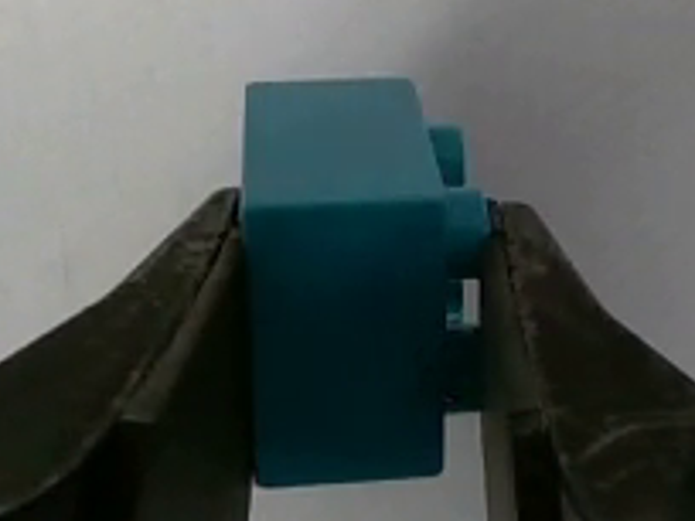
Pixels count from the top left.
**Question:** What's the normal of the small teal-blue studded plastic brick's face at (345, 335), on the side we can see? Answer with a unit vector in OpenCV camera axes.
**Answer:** x=0.02, y=0.46, z=-0.89

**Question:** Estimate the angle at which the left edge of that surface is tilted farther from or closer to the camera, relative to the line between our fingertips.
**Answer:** closer to the camera by 4 degrees

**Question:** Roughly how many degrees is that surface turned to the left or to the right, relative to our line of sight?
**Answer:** to the right by 1 degree

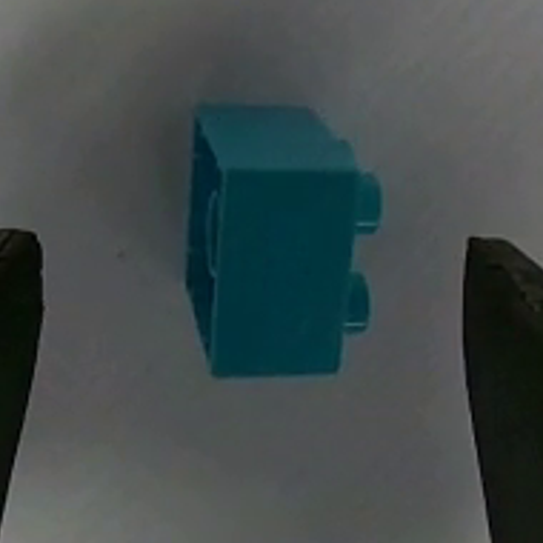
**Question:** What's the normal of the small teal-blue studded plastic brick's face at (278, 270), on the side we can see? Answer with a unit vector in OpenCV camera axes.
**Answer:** x=0.15, y=0.40, z=-0.90

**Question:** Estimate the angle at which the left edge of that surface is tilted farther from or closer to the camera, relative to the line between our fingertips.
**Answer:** closer to the camera by 10 degrees

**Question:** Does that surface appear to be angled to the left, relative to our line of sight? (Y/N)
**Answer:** N

